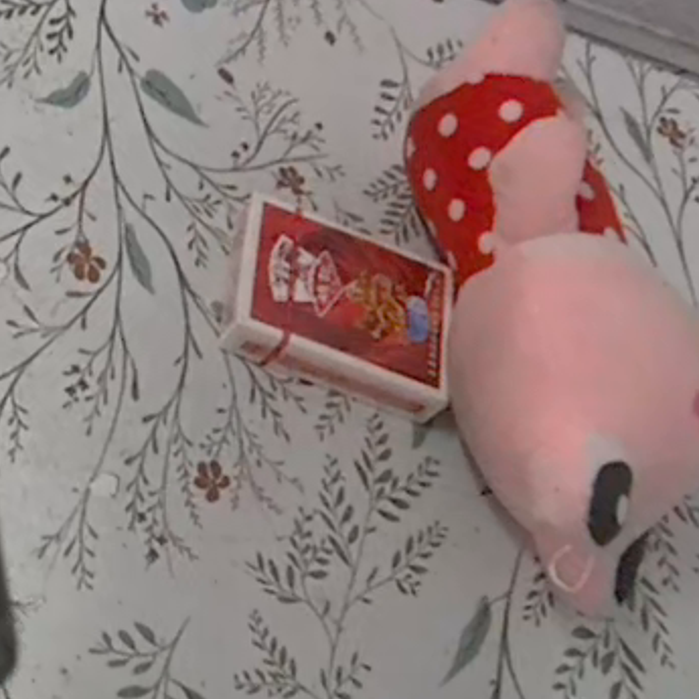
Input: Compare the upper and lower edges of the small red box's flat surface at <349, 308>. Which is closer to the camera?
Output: lower
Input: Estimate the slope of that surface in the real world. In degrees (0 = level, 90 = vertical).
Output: 1°
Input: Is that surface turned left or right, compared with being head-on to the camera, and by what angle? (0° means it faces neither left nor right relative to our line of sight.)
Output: 33° right
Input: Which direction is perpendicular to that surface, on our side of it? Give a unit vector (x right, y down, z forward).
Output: [0.49, -0.43, -0.76]
